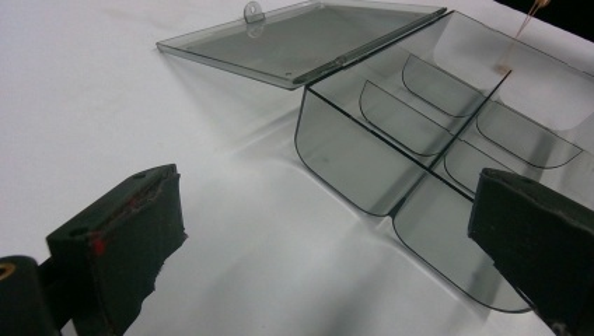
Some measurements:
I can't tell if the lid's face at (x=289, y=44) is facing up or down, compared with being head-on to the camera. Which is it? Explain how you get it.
Normal (right, down, forward): (0.17, -0.64, -0.75)
Result: up
